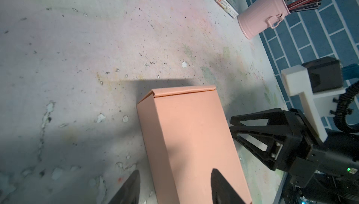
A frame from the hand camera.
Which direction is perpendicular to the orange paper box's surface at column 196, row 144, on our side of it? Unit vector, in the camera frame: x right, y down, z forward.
[0.61, -0.36, -0.70]
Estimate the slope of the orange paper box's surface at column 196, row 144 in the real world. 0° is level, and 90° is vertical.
6 degrees
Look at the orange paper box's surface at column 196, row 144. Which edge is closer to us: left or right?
the left edge
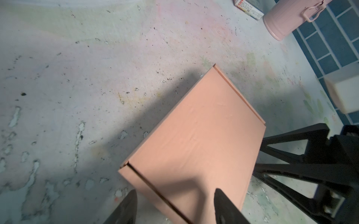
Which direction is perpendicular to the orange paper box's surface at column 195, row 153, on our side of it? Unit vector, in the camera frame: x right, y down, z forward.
[0.47, -0.36, -0.81]
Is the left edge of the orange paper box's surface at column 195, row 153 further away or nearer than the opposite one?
nearer
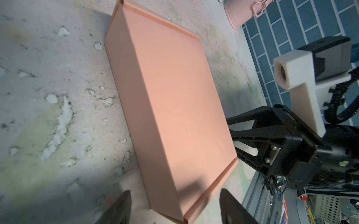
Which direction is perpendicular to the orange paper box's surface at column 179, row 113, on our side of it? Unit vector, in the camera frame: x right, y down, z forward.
[0.67, -0.32, -0.67]
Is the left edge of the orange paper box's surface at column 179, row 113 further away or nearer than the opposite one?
nearer
